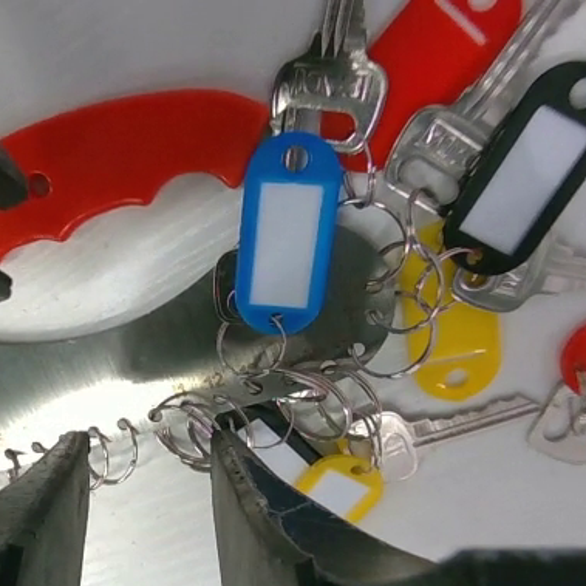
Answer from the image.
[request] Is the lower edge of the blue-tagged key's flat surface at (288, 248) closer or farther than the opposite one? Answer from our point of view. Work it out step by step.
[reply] Normal (right, down, forward): (0.05, 0.32, -0.95)
Result: farther
